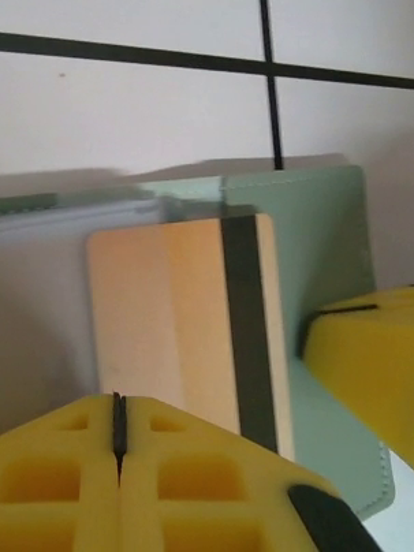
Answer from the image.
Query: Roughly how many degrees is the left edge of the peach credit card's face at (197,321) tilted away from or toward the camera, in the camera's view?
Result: 39 degrees toward the camera
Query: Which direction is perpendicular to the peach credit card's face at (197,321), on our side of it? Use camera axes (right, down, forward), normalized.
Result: x=0.64, y=0.04, z=-0.77
